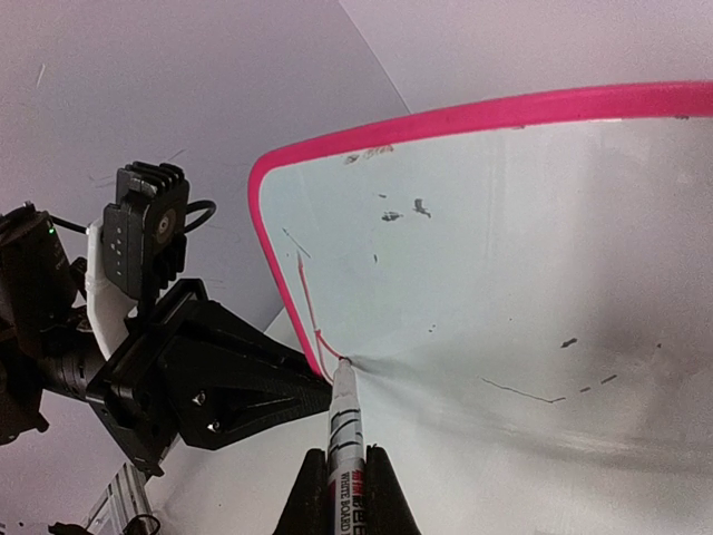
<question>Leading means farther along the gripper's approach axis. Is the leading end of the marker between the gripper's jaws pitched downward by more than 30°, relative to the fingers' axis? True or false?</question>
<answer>False.</answer>
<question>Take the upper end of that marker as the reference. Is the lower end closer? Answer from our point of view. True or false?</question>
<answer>True.</answer>
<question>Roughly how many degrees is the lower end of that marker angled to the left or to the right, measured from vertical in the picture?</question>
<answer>0°.</answer>
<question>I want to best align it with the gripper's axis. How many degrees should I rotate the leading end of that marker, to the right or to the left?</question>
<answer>0°.</answer>
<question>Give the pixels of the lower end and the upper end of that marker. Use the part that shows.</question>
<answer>(345,534) and (345,359)</answer>
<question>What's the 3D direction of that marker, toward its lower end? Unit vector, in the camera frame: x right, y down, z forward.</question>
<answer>(0.03, 0.21, -0.98)</answer>
